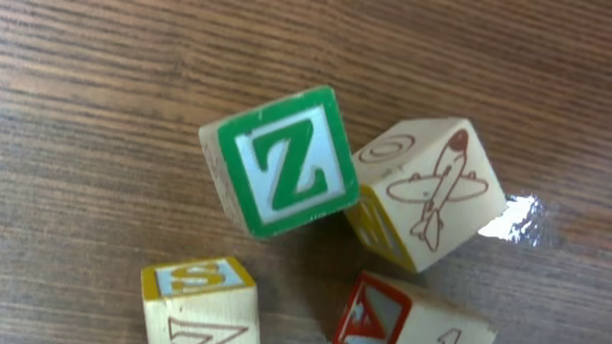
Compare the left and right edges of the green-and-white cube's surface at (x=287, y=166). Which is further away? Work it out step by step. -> Normal (right, down, forward): (0.35, 0.08, -0.93)
Result: The right edge.
